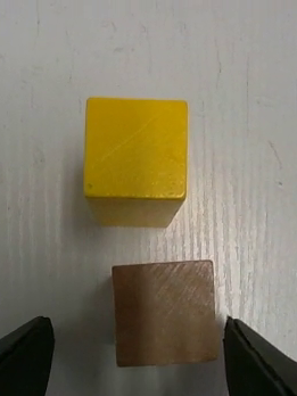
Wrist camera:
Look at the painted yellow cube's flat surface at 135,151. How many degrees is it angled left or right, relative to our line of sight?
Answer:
right by 2 degrees
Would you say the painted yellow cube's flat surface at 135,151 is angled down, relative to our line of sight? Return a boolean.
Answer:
false
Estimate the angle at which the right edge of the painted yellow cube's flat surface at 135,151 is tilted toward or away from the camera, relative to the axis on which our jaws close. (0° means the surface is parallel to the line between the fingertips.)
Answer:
away by 5 degrees
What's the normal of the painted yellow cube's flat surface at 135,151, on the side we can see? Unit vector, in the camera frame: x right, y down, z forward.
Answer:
(0.06, -0.18, -0.98)
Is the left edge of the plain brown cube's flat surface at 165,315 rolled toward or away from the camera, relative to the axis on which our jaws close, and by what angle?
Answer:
toward by 5 degrees
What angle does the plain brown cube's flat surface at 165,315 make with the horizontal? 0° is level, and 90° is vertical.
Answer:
0 degrees
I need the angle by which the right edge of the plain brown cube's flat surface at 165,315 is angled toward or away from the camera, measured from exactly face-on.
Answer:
away by 6 degrees
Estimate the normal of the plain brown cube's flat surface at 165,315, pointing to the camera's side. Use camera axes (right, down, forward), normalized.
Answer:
(0.06, -0.20, -0.98)
